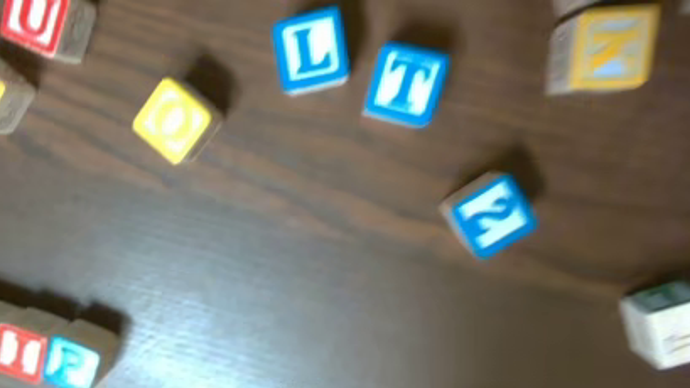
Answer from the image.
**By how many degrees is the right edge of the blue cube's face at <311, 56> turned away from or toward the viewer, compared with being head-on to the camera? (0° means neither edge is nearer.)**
toward by 6°

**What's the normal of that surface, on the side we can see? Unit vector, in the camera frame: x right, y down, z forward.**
(-0.03, 0.12, -0.99)

